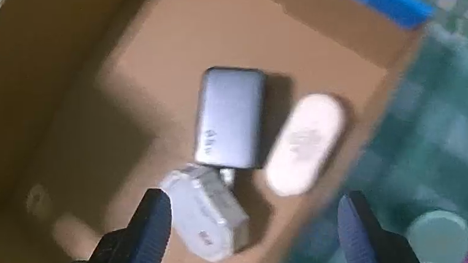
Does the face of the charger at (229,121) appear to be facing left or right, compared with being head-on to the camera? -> left
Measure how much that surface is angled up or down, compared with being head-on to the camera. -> up by 7 degrees
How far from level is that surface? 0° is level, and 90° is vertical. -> 0 degrees
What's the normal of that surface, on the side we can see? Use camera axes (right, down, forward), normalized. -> x=-0.20, y=-0.09, z=-0.98
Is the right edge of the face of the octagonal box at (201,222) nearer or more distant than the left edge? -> nearer
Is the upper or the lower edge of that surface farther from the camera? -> lower
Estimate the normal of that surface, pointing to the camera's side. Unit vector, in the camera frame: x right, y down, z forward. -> x=-0.57, y=0.29, z=-0.77
